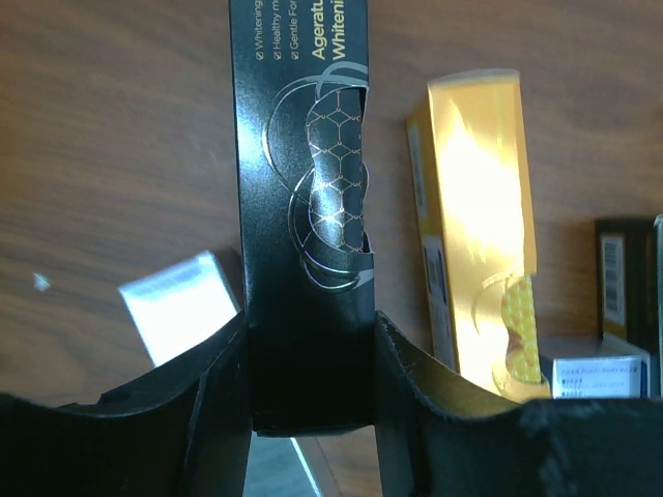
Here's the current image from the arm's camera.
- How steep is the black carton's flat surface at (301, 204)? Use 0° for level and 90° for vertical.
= 1°
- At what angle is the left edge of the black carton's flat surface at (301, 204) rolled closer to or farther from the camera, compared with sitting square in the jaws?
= 2° closer
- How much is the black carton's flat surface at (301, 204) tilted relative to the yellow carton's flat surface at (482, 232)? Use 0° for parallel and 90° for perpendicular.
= 2°
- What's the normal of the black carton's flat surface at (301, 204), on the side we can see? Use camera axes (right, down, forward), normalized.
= [0.03, 0.07, -1.00]
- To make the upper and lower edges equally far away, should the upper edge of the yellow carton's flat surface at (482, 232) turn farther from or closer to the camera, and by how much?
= turn it 2° farther from the camera
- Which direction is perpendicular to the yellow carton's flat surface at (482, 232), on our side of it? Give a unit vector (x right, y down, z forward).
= [0.00, 0.07, -1.00]
